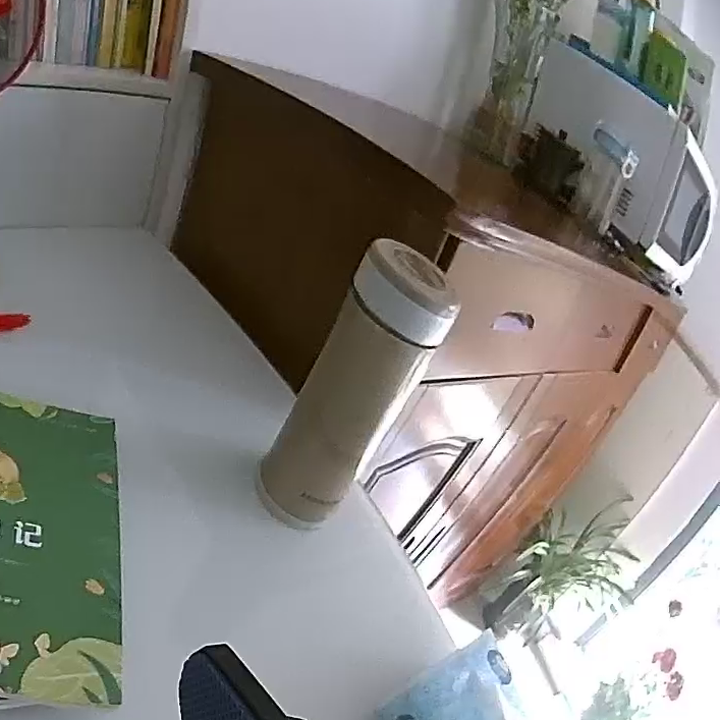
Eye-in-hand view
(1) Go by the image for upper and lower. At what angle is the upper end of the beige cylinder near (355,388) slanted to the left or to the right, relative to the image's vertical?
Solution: 29 degrees to the right
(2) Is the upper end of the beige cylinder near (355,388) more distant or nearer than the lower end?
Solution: Nearer
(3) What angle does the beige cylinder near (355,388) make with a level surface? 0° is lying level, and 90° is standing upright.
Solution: 88 degrees
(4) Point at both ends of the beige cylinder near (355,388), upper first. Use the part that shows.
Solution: (422,255) and (275,516)
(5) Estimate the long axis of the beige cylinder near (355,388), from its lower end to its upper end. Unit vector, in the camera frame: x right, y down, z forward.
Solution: x=0.46, y=-0.76, z=-0.46
